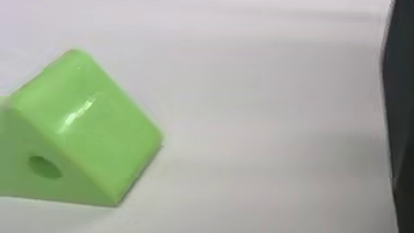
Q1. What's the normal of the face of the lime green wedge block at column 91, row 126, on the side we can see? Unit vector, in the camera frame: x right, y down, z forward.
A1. x=0.71, y=-0.32, z=-0.63

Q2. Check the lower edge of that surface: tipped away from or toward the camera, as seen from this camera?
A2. Toward the camera.

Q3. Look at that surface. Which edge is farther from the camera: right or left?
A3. The right edge.

